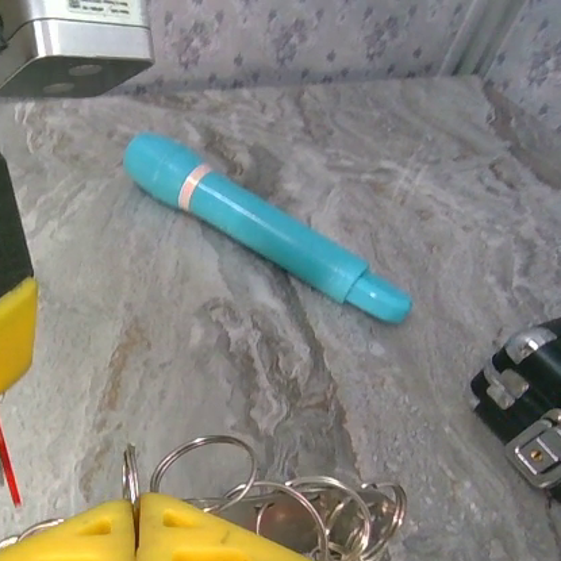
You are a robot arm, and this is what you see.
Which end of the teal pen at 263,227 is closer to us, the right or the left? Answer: the right end
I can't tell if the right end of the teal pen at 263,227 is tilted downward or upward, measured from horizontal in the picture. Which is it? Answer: downward
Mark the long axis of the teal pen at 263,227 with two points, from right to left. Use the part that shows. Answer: 405,316 and 129,143
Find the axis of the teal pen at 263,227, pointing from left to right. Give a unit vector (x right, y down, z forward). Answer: (0.81, 0.56, -0.20)
